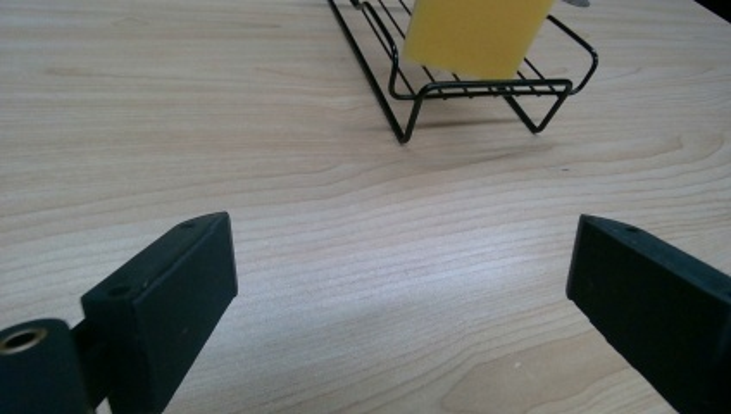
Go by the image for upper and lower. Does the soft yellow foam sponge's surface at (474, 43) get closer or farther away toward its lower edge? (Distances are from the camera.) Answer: Farther away.
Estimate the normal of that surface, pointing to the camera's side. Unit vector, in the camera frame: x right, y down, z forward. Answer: [-0.11, 0.75, -0.66]
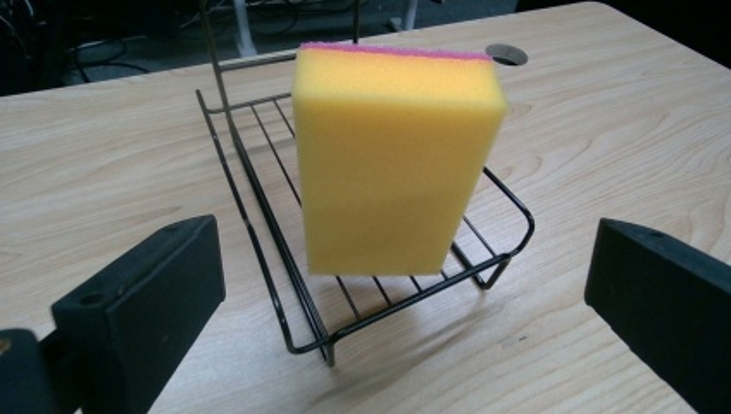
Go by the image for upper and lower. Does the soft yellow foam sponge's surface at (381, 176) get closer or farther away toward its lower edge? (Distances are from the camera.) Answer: Farther away.
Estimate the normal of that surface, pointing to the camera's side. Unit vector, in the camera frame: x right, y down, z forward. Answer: [0.05, 0.75, -0.66]
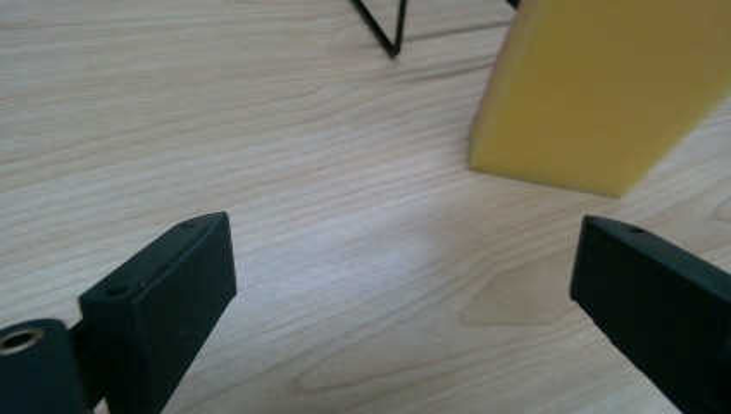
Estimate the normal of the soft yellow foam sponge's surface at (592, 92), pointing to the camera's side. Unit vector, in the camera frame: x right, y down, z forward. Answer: [-0.19, 0.78, -0.59]
